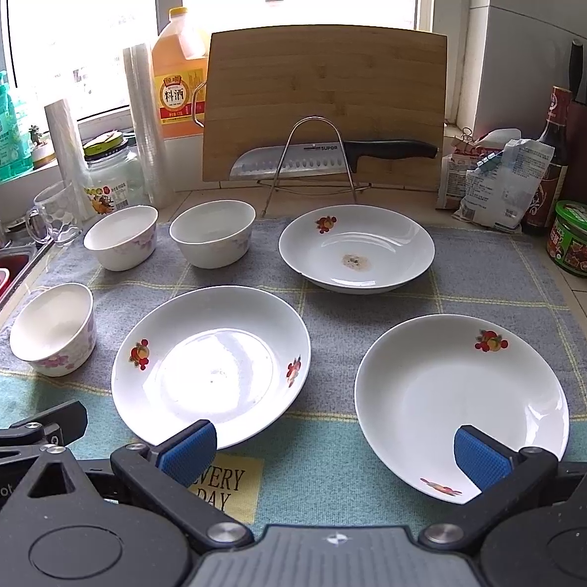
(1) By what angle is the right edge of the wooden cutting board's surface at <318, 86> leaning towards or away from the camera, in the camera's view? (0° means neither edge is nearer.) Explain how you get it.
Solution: Normal (right, down, forward): x=-0.15, y=0.31, z=-0.94
Result: Towards by 5 degrees
